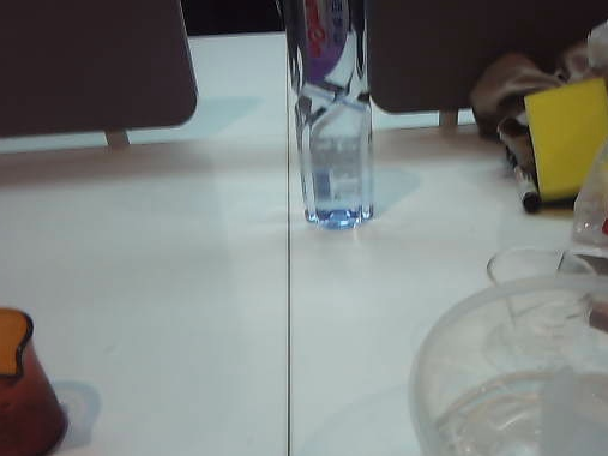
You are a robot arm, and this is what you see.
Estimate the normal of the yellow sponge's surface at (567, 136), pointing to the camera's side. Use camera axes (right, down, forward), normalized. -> [-0.48, -0.32, -0.82]
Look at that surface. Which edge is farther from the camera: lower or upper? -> The upper edge
